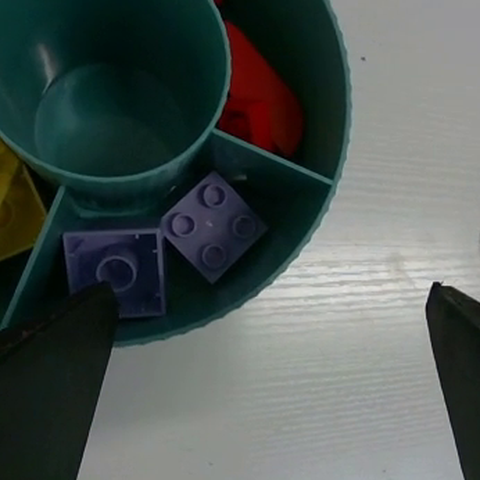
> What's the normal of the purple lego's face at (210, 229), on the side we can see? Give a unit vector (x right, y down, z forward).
[0.17, -0.02, -0.99]
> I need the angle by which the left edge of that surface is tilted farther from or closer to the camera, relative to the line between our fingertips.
15° closer
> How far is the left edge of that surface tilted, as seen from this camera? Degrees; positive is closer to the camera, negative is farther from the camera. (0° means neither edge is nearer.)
7
